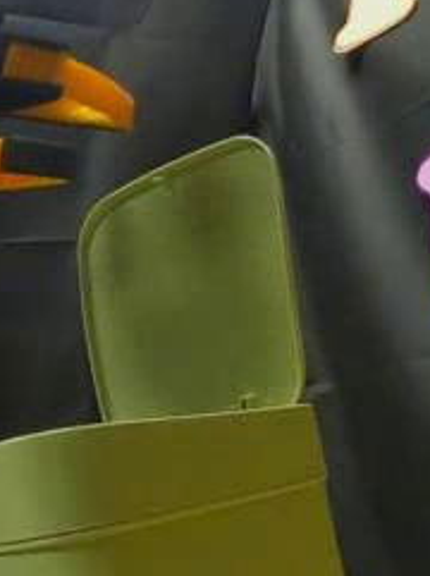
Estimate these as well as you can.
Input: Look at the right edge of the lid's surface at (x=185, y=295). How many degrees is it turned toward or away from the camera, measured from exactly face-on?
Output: Toward the camera by 40°
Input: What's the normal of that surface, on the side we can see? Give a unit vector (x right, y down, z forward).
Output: [-0.62, -0.05, -0.78]
